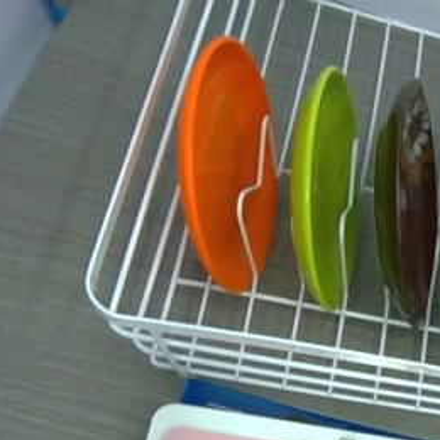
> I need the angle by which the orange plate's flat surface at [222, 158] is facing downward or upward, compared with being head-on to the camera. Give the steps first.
Normal (right, down, forward): [0.91, 0.00, -0.41]
Result: 2° up
